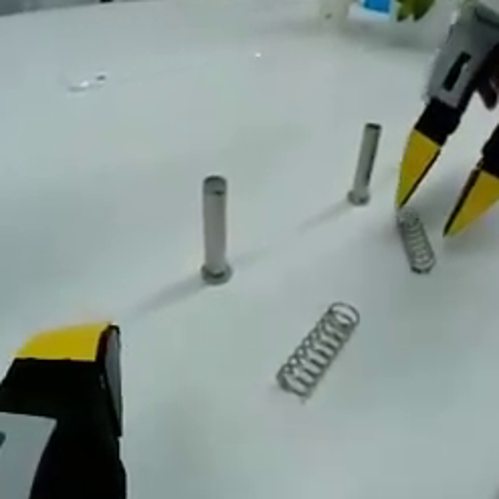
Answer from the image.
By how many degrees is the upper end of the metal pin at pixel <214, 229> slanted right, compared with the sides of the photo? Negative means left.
-1
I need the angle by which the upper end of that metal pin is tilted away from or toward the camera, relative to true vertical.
Toward the camera by 1°.
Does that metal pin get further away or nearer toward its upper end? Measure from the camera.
Nearer.
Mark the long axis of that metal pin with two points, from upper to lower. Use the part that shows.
<214, 176> and <216, 281>
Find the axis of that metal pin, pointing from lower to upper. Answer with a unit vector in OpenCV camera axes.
[0.04, -0.75, -0.66]
